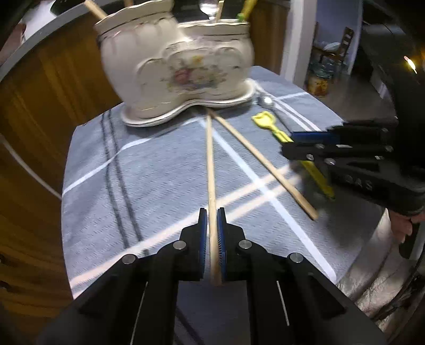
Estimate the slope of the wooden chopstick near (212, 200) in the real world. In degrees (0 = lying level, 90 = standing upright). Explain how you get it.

Ends: upper (208, 114); lower (215, 285)
Axis, lower to upper (right, down, forward): x=-0.04, y=-0.83, z=0.56
Up: x=-0.04, y=-0.55, z=-0.83
Result: 0 degrees

